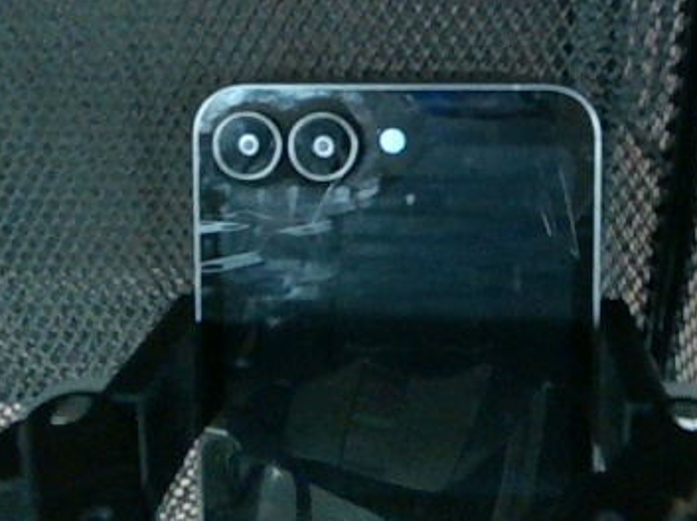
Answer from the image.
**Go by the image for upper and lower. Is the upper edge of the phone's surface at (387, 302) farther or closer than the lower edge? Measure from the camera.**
Closer

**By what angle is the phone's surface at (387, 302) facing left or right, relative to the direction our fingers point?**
Right by 1 deg

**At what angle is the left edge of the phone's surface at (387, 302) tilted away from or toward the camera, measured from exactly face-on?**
Away from the camera by 4 deg

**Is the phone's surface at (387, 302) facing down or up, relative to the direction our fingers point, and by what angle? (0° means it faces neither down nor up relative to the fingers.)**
Up by 6 deg

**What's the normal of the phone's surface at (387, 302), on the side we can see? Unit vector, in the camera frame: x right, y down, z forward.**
x=-0.12, y=0.28, z=-0.95

